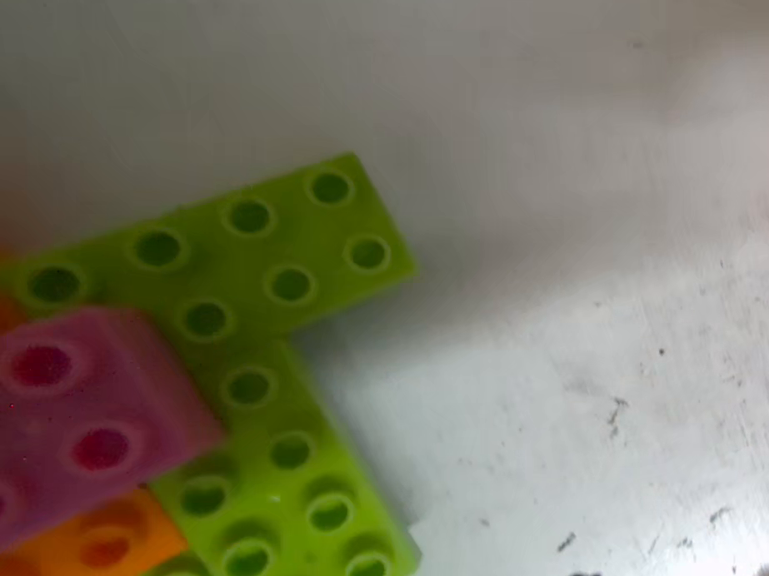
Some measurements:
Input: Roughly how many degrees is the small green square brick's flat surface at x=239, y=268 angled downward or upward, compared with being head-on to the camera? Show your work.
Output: Normal (right, down, forward): (-0.08, -0.04, -1.00)
Result: Upward by 4 degrees.
